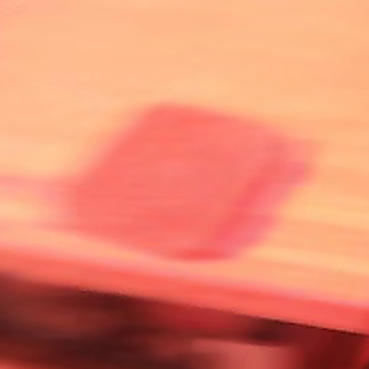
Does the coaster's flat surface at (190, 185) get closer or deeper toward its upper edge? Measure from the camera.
deeper

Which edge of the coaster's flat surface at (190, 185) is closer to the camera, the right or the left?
the right edge

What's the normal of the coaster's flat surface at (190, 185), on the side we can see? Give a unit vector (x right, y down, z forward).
x=-0.17, y=-0.74, z=-0.65

